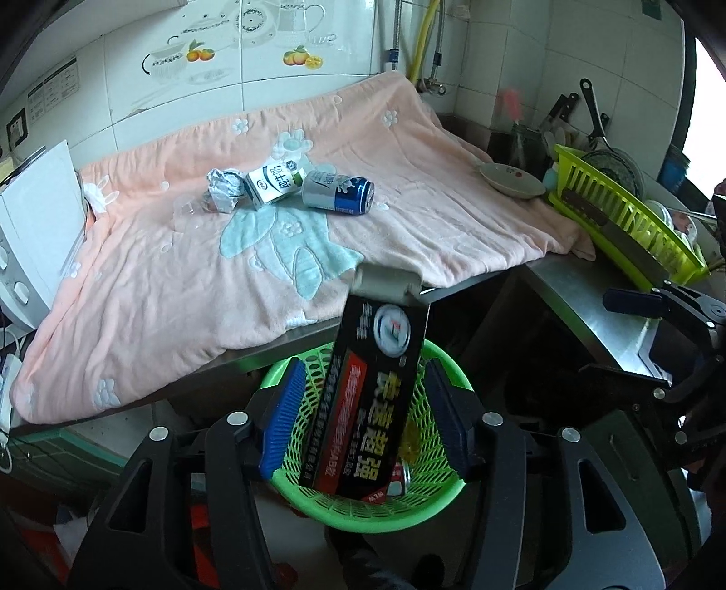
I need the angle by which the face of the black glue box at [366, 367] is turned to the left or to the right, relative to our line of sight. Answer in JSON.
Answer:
{"direction": "left", "degrees": 7}
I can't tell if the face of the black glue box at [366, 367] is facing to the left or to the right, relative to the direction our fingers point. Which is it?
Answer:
left
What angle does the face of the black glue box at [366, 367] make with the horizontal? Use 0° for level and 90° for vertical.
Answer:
28 degrees
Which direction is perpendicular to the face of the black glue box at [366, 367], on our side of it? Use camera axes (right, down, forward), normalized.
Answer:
[-0.13, -0.28, -0.95]
